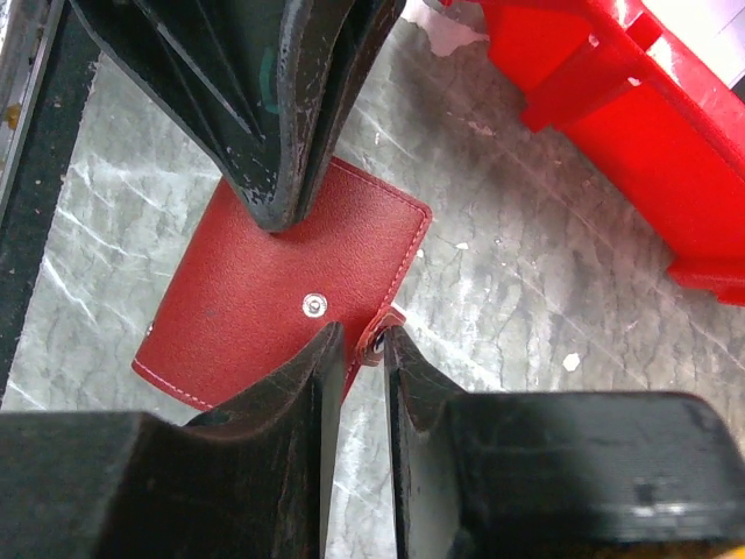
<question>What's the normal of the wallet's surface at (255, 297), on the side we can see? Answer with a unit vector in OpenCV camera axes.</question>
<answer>(-0.02, -0.04, -1.00)</answer>
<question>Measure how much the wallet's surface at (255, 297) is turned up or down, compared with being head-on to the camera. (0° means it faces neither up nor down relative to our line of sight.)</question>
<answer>0 degrees</answer>
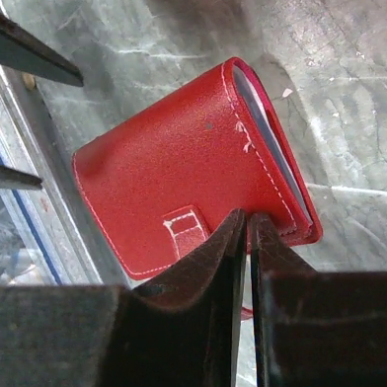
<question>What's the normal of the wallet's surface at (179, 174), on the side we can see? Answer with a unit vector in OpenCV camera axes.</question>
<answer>(-0.55, 0.39, -0.74)</answer>
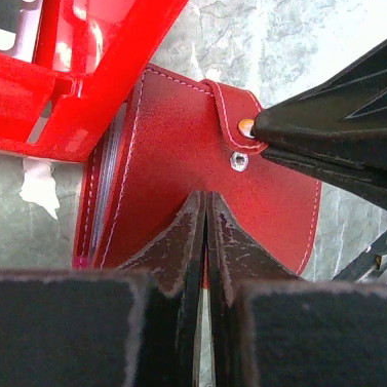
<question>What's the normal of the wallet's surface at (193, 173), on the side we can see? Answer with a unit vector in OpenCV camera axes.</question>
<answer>(0.56, 0.07, -0.83)</answer>
